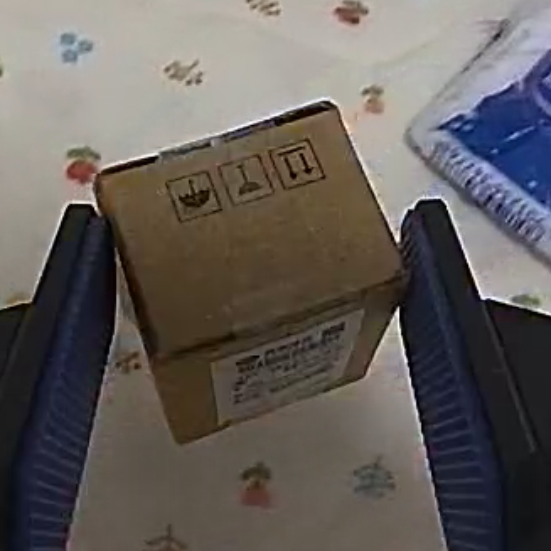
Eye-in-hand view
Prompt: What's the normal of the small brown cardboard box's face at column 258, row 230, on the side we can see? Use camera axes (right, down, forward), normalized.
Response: x=0.16, y=-0.32, z=-0.93

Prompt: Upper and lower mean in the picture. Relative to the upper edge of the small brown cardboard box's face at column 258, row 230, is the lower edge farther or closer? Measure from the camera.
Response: Closer.

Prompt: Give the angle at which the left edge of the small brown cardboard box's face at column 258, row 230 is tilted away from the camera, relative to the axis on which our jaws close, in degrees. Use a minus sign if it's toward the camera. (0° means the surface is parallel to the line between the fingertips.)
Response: -7

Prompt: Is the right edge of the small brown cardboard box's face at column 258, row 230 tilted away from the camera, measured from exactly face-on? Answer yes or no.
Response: Yes.

